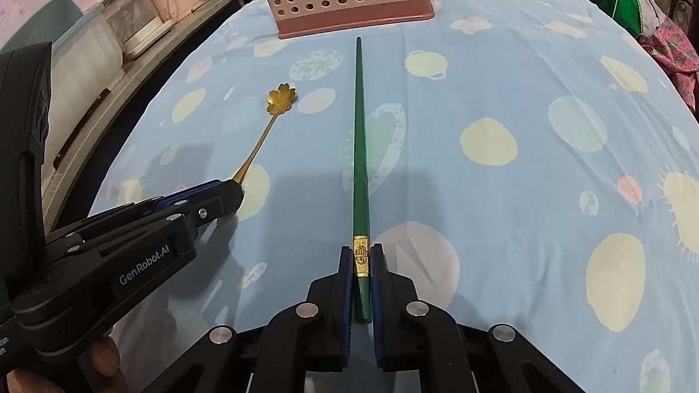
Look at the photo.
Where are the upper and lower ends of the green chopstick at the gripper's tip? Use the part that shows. (358, 37) and (362, 323)
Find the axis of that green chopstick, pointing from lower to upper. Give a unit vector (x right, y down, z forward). x=0.01, y=-0.84, z=0.55
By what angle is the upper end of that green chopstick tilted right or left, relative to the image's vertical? 1 deg left
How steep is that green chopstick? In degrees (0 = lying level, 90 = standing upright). 1 deg
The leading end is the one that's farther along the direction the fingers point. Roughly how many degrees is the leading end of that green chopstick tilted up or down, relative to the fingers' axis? 40 deg up
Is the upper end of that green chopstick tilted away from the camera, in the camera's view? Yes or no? Yes
